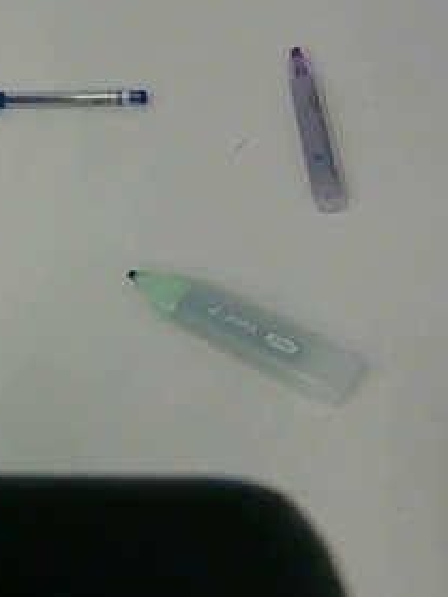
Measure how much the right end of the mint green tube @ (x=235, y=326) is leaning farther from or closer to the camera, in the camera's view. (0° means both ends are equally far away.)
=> 16 degrees closer
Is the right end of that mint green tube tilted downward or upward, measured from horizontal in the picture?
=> down
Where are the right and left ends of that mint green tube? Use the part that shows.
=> (x=355, y=387) and (x=130, y=272)
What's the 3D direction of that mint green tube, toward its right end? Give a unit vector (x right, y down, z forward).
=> [0.84, 0.45, -0.29]
